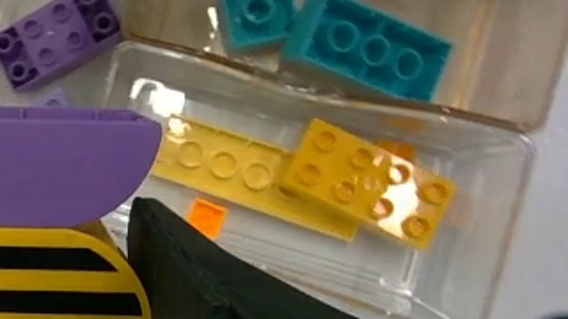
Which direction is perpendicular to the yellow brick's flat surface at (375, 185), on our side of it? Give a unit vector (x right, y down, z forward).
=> x=0.25, y=-0.05, z=-0.97
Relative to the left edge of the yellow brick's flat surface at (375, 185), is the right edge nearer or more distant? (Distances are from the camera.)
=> more distant
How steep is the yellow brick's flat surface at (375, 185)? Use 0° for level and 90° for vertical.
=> 7°
